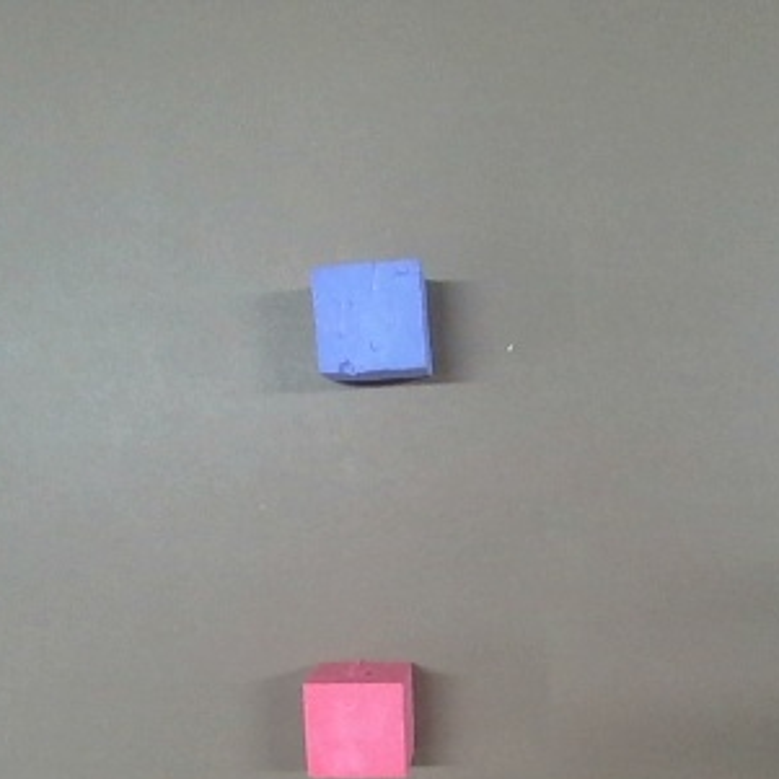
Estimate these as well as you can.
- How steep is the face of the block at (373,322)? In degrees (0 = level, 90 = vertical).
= 1°
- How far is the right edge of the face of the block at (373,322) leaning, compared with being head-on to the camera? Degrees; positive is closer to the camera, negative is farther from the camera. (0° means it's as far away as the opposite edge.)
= 7
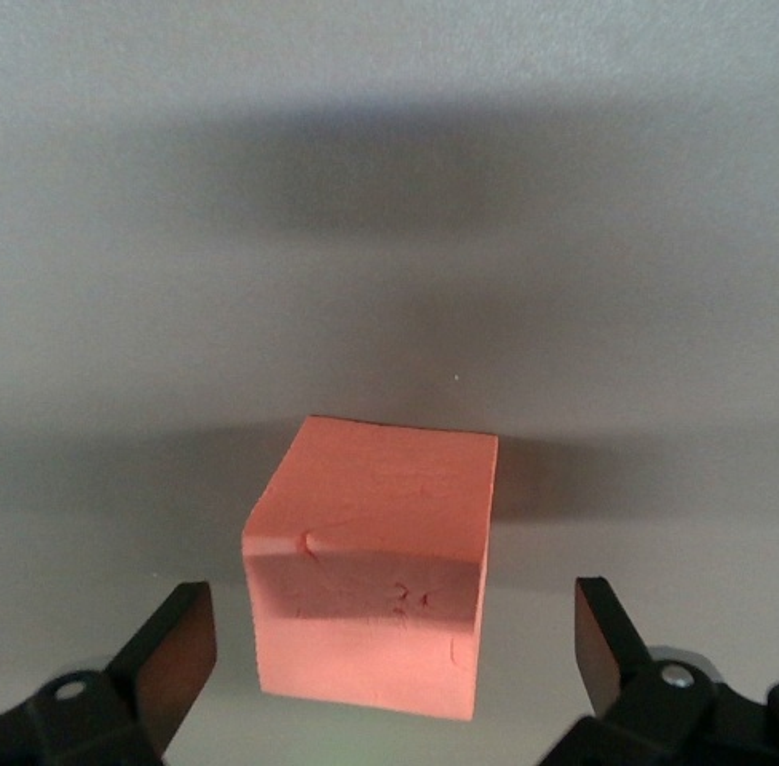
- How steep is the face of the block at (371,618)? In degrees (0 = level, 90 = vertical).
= 1°
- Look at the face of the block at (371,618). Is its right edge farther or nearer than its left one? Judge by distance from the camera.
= nearer
